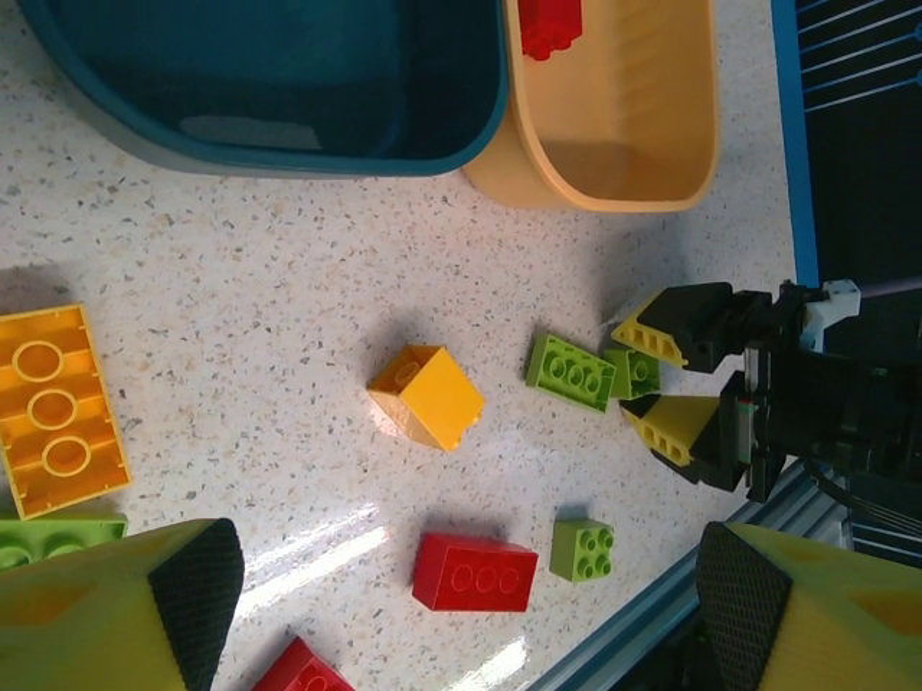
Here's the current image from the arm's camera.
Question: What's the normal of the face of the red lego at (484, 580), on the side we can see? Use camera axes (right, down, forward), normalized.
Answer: (0.57, 0.01, -0.82)

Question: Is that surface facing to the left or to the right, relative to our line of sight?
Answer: Right

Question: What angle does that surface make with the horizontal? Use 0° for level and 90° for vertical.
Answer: 2 degrees

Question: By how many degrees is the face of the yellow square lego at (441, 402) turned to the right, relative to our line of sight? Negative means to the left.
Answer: 33

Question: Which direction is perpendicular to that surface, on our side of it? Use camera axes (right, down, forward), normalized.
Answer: (0.57, 0.03, -0.82)

